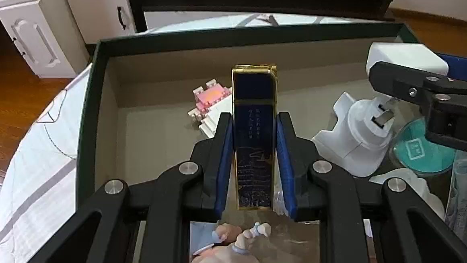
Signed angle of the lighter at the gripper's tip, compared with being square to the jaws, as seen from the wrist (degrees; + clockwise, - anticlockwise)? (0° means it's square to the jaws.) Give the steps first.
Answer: Ends: upper (252, 64); lower (255, 208)
Axis, lower to upper (right, down, forward): (-0.04, -0.93, -0.38)
Fingers: (0.05, -0.54, 0.84)
Result: -2
